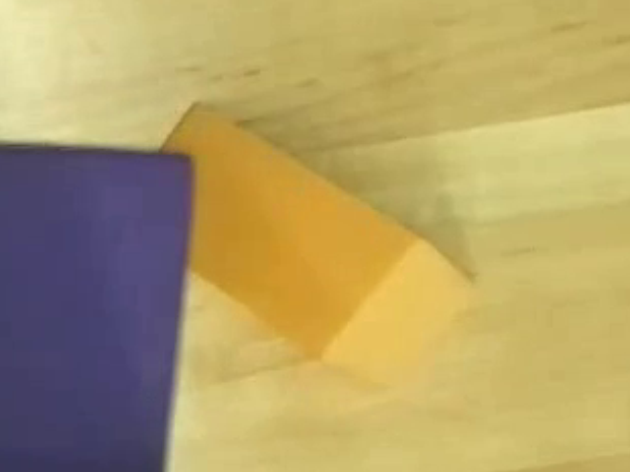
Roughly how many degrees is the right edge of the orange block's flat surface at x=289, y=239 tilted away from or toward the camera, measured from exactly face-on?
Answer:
Toward by 18°
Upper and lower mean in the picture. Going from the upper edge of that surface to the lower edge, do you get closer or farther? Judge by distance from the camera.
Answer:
Closer
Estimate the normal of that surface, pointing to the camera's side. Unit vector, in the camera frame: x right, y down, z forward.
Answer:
(-0.29, -0.19, -0.94)
